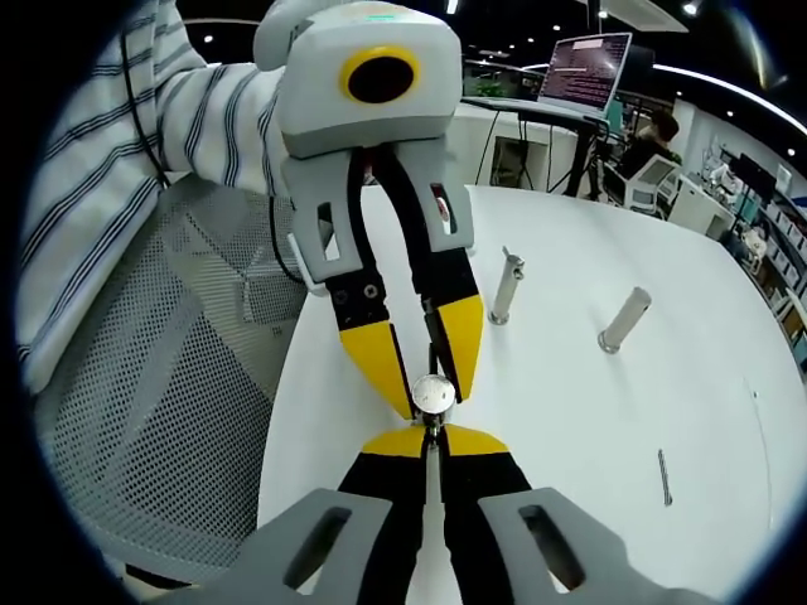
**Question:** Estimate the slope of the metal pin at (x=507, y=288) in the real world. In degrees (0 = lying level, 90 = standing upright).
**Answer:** 90°

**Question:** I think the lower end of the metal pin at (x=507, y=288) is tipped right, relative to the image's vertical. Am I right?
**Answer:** no

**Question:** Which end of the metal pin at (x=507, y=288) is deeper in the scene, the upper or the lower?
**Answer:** the lower end

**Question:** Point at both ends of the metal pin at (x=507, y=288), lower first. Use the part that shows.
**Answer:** (x=495, y=324) and (x=518, y=251)

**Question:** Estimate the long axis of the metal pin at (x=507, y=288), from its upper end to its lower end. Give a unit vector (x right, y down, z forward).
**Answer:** x=0.04, y=0.70, z=0.72

